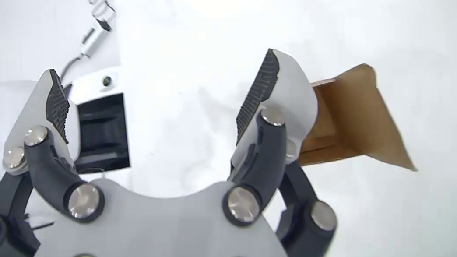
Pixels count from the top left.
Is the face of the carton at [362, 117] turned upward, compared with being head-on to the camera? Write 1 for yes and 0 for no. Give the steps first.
Normal (right, down, forward): x=-0.96, y=0.22, z=0.15
Result: 0
